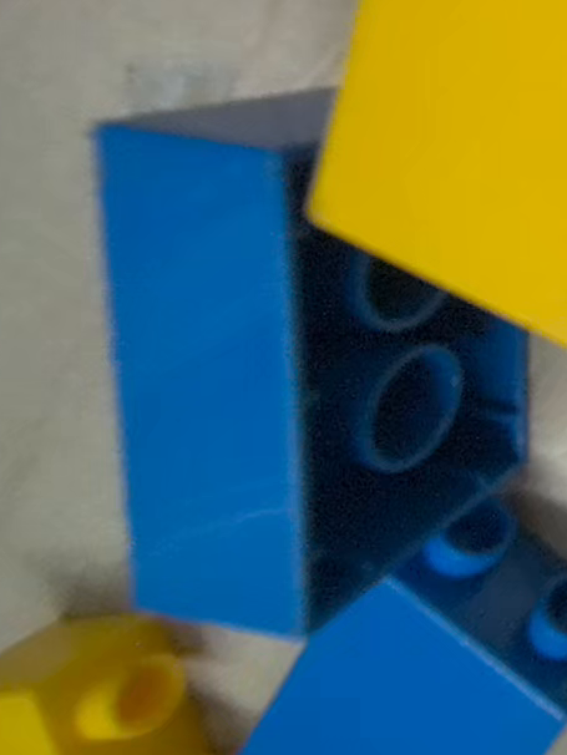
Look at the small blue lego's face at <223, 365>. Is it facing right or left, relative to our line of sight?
Left.
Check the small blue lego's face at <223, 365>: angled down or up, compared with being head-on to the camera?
Down.
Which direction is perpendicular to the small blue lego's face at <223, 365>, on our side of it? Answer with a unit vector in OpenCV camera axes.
x=-0.70, y=0.36, z=-0.61
